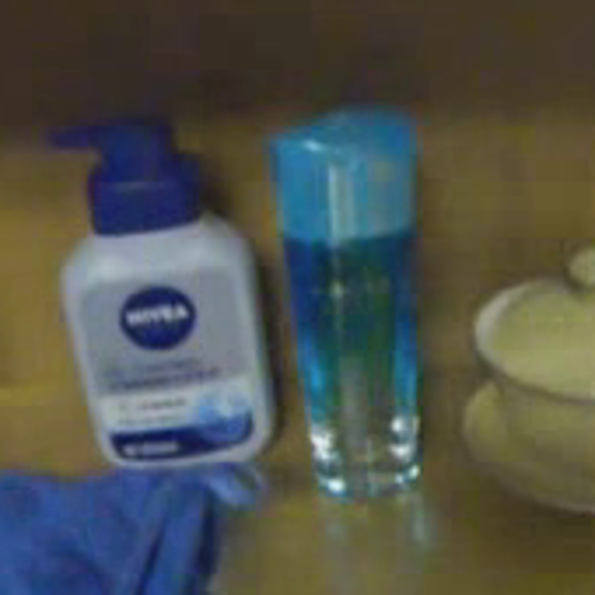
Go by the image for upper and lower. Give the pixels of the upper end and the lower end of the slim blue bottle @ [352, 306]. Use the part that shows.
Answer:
[346, 113] and [366, 499]
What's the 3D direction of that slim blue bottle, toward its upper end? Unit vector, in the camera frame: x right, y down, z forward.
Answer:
(-0.07, -0.83, -0.56)
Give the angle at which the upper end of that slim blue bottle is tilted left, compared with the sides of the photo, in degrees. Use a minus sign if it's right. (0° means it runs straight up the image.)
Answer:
3
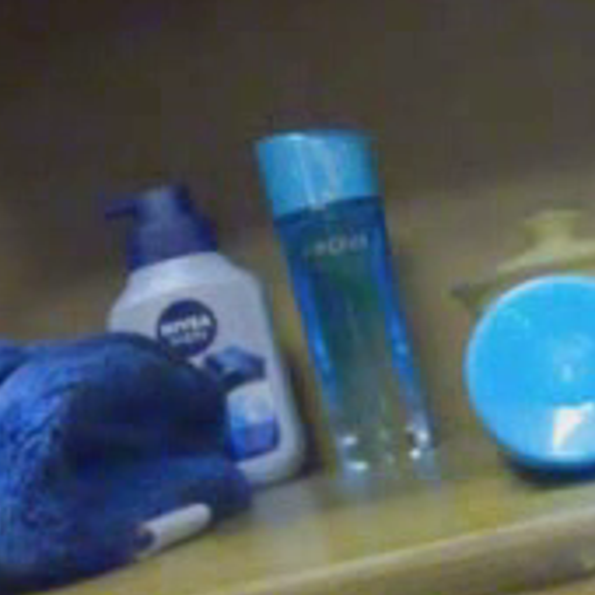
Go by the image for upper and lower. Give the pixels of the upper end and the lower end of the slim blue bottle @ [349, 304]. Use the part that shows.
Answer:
[304, 126] and [398, 482]
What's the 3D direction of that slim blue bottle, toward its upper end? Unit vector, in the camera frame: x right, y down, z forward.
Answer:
(-0.24, -0.97, 0.03)
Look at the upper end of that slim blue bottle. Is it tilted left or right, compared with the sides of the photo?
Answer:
left
